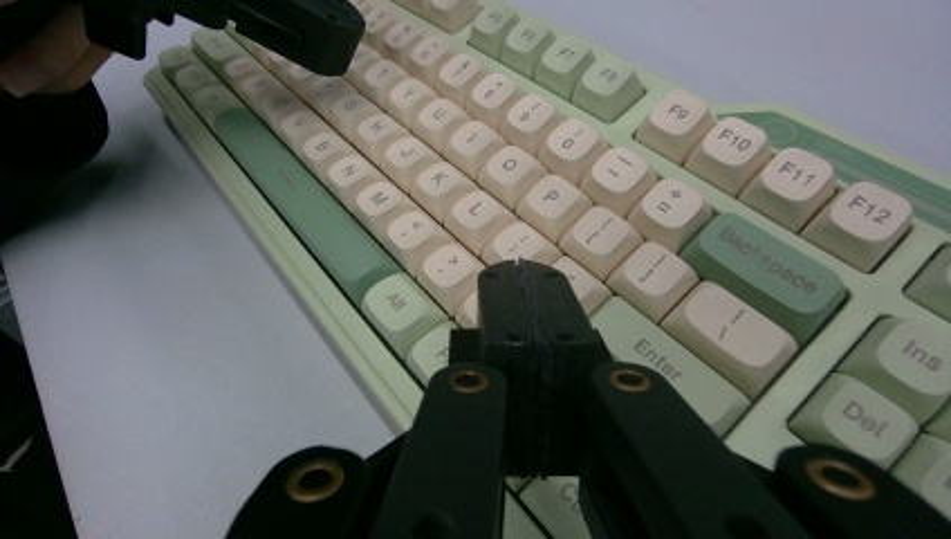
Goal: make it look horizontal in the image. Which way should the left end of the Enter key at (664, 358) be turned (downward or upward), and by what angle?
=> turn it downward by 37 degrees
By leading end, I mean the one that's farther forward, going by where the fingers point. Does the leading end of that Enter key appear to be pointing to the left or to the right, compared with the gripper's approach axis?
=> to the left
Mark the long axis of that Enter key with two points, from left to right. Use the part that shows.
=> (598, 307) and (740, 415)
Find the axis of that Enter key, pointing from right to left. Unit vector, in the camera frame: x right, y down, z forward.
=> (-0.68, -0.56, 0.47)
